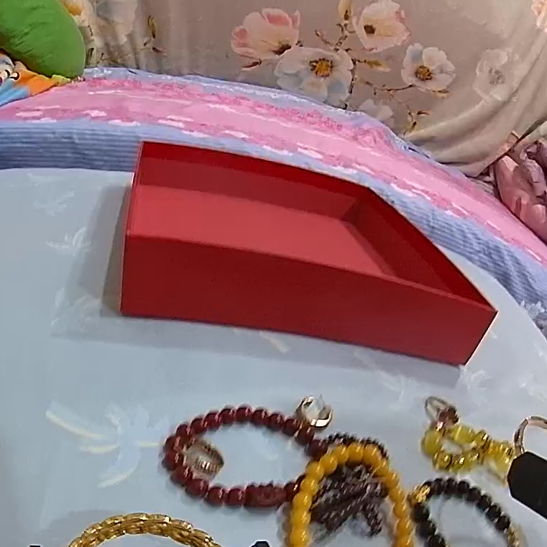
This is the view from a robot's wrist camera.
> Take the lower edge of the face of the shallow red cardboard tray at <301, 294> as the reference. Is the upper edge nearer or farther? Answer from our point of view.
Nearer
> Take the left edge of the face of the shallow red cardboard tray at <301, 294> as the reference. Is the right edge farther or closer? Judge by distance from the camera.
Farther
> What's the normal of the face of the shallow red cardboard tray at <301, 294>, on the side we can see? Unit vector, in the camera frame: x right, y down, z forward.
x=0.18, y=0.49, z=-0.85
